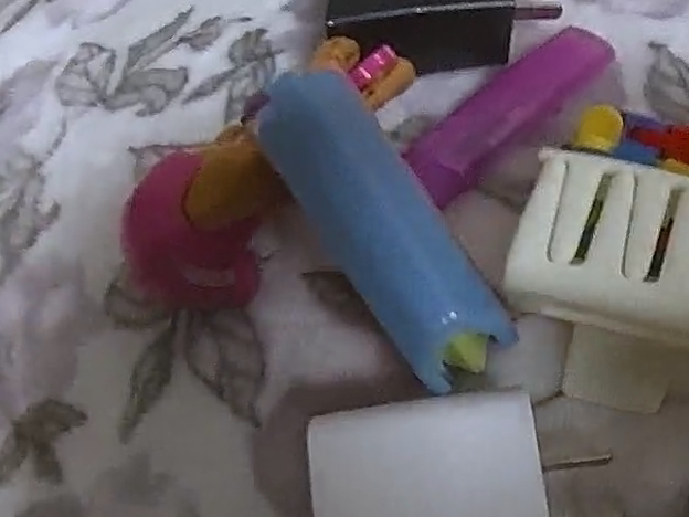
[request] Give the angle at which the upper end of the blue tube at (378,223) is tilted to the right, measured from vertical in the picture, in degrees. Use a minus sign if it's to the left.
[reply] -33
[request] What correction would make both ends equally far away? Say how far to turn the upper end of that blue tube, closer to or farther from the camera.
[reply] turn it closer to the camera by 15 degrees
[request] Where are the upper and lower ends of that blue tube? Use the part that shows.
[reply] (282,76) and (476,372)
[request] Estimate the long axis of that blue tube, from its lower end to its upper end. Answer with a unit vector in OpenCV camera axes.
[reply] x=-0.54, y=-0.81, z=0.23
